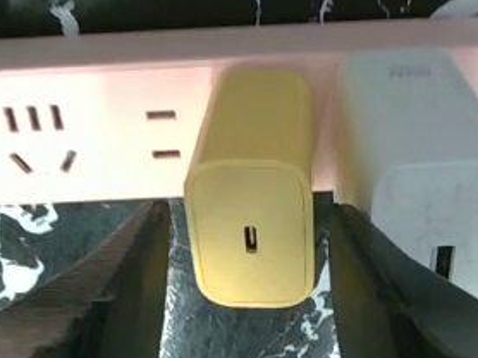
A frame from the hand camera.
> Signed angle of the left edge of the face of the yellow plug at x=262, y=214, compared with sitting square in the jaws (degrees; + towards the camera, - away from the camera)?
-2
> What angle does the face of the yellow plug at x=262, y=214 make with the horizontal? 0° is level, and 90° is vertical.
3°
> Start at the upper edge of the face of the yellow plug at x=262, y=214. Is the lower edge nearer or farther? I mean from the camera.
farther
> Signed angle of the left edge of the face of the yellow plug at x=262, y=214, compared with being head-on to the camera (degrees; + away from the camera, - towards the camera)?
2
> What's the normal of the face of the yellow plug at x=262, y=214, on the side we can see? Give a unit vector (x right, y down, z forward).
[-0.05, 0.55, -0.84]
